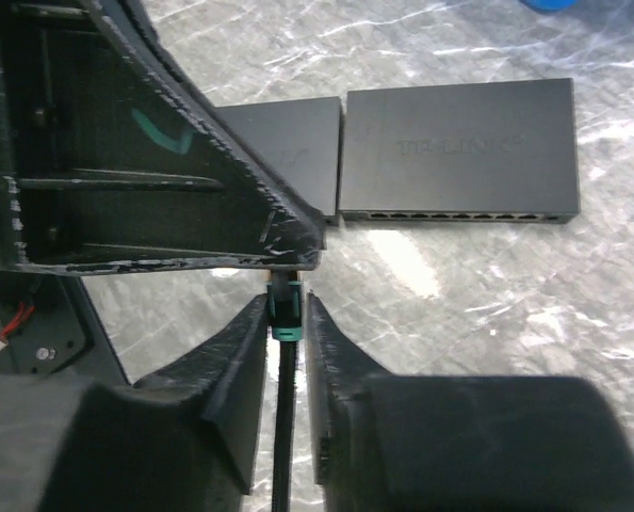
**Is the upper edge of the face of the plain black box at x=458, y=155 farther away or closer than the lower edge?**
farther away

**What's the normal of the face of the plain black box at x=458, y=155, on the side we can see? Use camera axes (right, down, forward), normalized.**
(-0.20, -0.22, -0.95)

